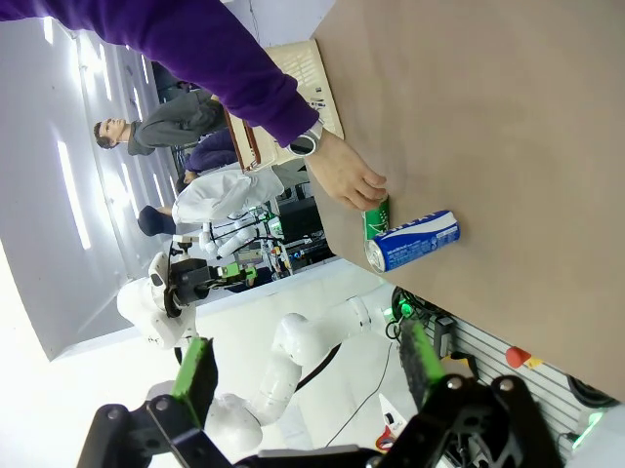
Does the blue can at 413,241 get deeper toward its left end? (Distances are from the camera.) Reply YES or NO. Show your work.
Ends: left 368,260; right 457,221
Axis, right to left (right, down, forward): [-0.91, 0.36, -0.20]
Result: NO
